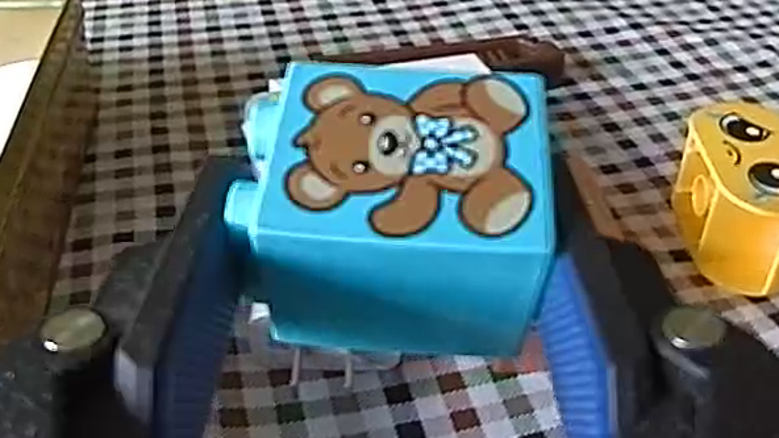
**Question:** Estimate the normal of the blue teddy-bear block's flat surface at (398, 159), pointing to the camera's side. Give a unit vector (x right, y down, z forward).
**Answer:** (0.02, -0.50, -0.86)

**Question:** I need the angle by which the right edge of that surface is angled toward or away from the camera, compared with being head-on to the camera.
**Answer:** 2 deg away

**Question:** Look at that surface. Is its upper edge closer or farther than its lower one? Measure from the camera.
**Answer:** farther

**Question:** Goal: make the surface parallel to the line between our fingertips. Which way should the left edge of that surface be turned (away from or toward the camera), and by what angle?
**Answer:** 0 deg

